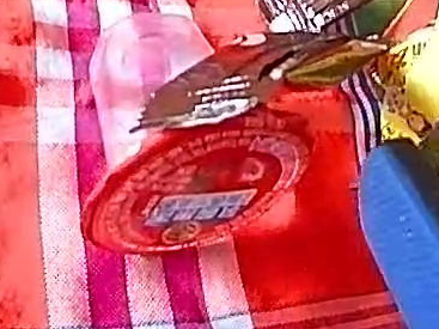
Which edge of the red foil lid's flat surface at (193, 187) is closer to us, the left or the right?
Left.
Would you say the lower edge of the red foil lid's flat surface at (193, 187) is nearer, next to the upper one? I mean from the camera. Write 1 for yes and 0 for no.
0
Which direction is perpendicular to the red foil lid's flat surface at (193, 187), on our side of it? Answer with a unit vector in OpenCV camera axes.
[0.37, 0.79, -0.49]
